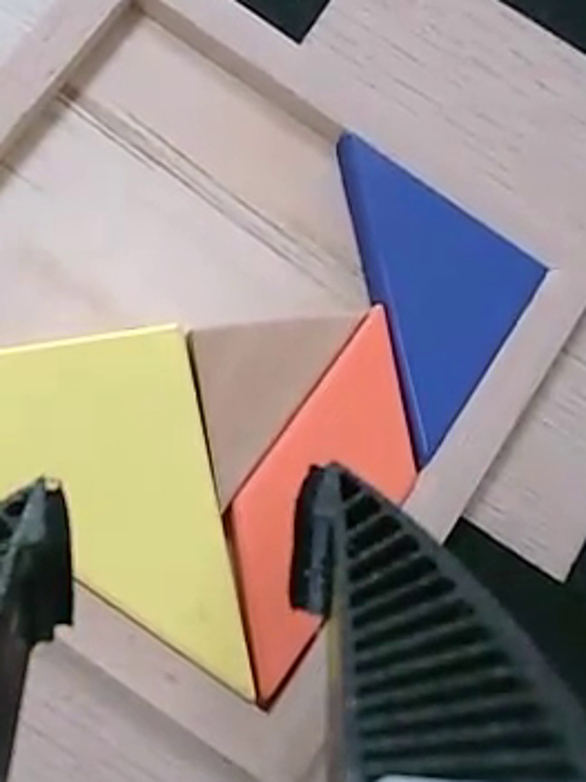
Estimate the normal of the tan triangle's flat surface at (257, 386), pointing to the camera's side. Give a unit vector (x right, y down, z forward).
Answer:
[0.22, -0.18, -0.96]
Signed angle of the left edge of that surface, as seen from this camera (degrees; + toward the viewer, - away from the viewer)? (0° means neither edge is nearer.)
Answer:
11
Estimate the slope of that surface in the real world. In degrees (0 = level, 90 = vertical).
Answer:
2 degrees
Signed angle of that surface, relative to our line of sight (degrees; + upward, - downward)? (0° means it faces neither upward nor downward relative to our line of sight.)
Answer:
11
